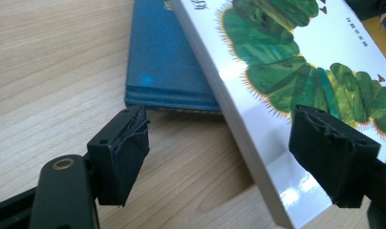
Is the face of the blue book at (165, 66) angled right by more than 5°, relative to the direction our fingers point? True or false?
True.
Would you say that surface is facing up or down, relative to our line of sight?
Up.
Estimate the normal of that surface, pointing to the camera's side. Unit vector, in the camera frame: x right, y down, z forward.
(0.21, -0.26, -0.94)
